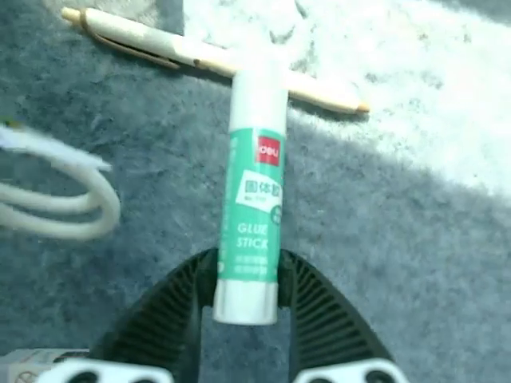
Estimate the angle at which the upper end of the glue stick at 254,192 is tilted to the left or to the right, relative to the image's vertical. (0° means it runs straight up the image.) right by 5 degrees
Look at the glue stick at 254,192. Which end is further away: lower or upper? upper
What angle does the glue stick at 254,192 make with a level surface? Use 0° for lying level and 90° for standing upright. 4 degrees
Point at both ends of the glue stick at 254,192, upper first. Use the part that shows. 266,61 and 241,324
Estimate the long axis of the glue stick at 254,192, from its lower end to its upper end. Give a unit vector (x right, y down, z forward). [0.09, -0.98, 0.17]
